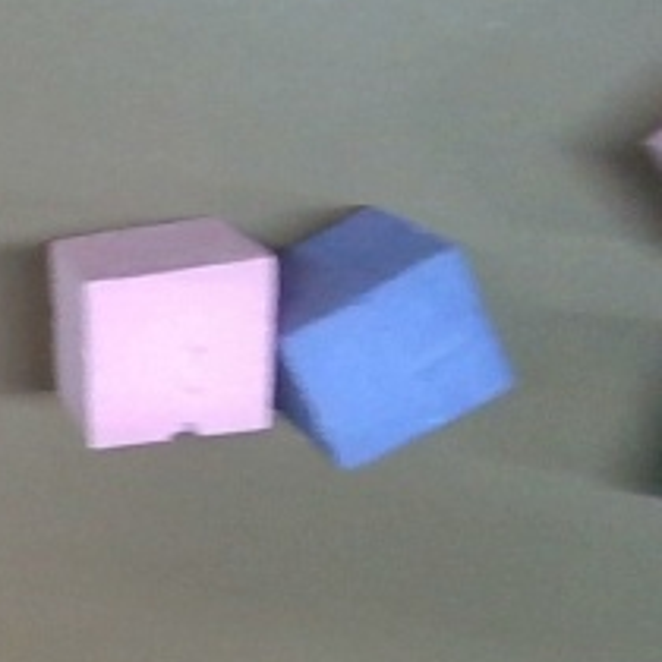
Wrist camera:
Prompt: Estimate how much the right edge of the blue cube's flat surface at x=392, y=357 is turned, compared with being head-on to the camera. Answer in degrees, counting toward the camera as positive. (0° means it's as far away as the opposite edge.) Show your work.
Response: Normal (right, down, forward): (0.41, 0.31, -0.85)
Result: -28

